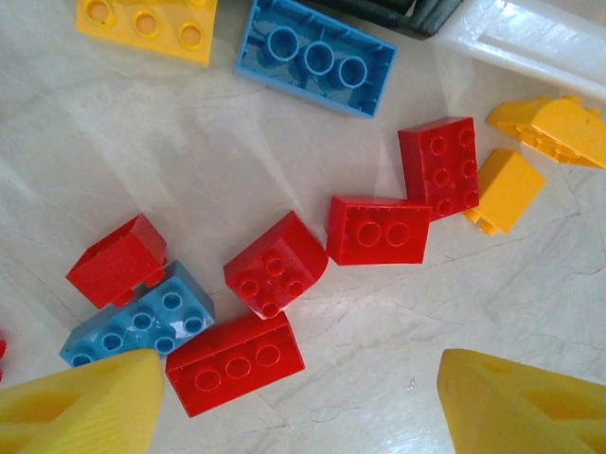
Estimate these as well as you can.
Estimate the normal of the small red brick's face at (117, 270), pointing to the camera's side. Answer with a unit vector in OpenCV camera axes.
(0.26, 0.26, -0.93)
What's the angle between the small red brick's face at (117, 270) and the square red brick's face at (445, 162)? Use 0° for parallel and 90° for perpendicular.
1°
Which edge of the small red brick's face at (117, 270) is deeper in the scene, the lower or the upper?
lower
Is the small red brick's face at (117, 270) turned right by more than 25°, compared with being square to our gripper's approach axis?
no
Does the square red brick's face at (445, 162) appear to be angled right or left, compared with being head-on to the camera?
right
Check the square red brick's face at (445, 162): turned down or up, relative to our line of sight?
down
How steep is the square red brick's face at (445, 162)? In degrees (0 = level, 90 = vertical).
2°
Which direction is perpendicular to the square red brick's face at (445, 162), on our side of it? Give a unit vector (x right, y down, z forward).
(0.24, 0.27, -0.93)
